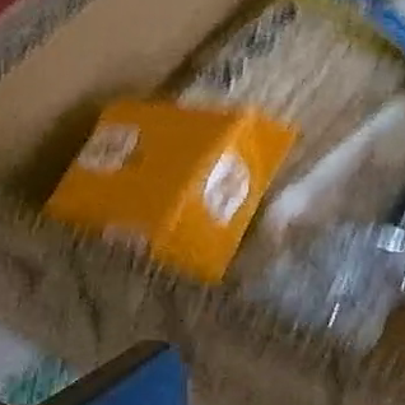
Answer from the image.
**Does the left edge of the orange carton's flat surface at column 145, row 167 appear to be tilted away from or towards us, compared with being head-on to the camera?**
away from us

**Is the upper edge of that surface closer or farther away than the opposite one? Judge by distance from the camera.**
farther away

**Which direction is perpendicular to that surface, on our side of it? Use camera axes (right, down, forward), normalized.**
(-0.30, -0.67, -0.68)

